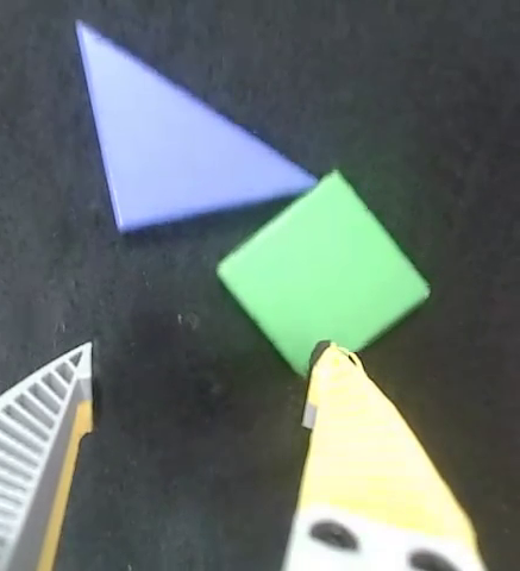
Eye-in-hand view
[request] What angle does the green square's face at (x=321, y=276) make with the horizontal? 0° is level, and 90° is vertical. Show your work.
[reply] Normal (right, down, forward): (0.18, 0.12, -0.98)
Up: (0.19, 0.08, -0.98)
Result: 2 deg
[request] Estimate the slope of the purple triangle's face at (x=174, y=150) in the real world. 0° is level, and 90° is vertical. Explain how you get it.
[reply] Normal (right, down, forward): (0.20, 0.08, -0.98)
Up: (0.19, 0.08, -0.98)
Result: 0 deg
